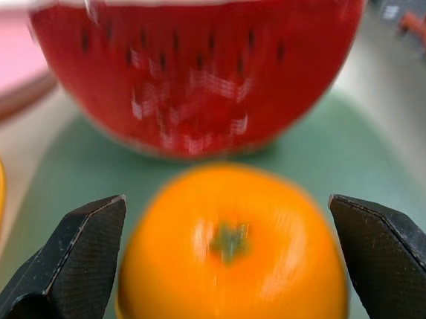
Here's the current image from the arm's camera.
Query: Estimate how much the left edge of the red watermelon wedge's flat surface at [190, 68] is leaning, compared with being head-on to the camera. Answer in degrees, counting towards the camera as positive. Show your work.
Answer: Normal (right, down, forward): x=-0.06, y=0.47, z=-0.88
Result: -7
